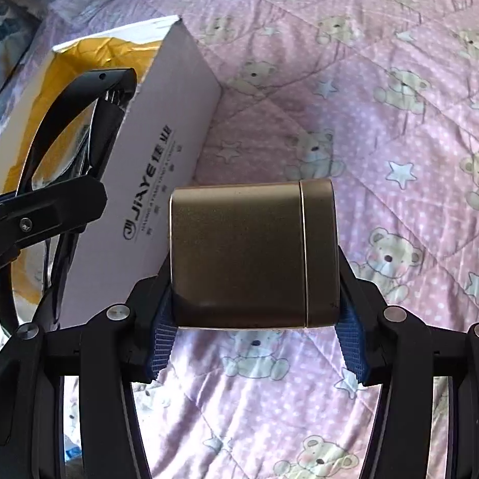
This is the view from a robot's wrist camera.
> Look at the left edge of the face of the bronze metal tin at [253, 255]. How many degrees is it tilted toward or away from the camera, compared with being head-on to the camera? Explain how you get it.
Normal (right, down, forward): (-0.16, -0.01, -0.99)
Result: 6 deg away from the camera
